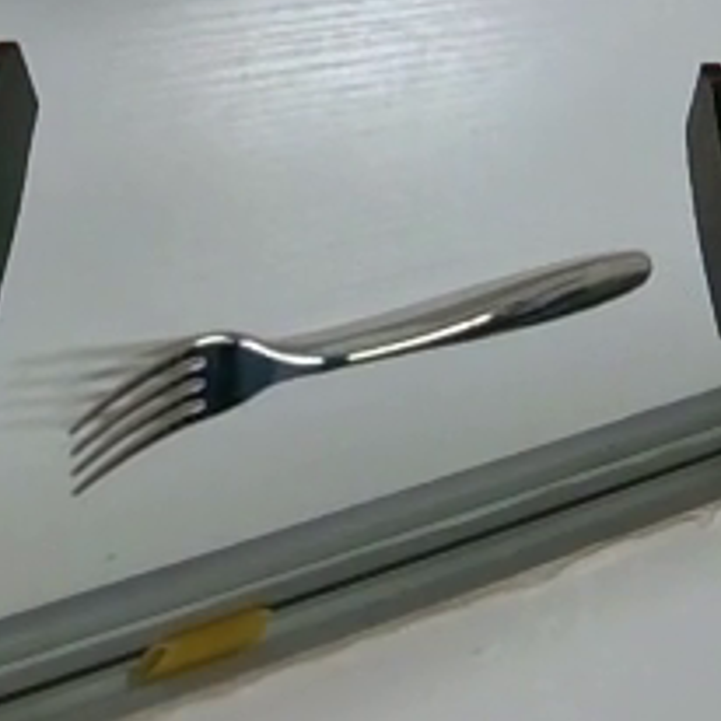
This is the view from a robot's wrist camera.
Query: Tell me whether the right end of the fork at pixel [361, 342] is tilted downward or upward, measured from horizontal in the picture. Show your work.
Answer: Ends: right [651, 268]; left [59, 418]
Result: up
